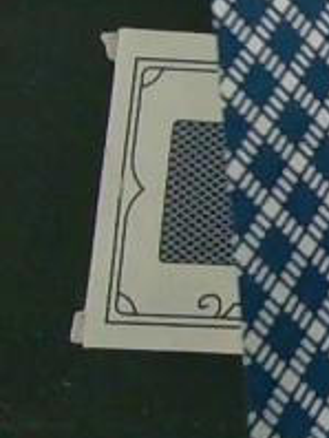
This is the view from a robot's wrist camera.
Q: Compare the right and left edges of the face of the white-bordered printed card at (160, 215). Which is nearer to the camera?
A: right
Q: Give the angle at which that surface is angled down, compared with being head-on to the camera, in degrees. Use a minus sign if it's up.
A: -2
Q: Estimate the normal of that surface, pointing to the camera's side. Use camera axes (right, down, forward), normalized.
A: [-0.48, -0.03, -0.87]
